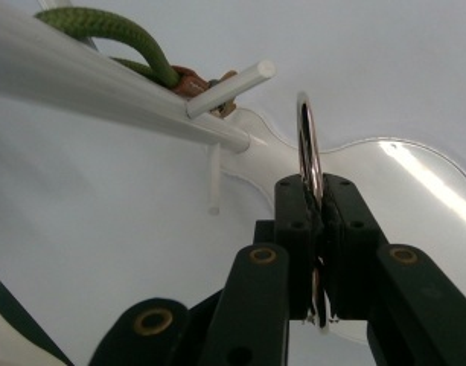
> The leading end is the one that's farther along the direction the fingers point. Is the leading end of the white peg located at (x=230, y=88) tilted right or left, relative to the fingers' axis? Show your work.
Ends: left (x=186, y=112); right (x=274, y=64)
Axis, right to left (right, down, forward): [-0.65, 0.17, 0.74]
Fingers: [0.14, -0.31, 0.94]
Result: left
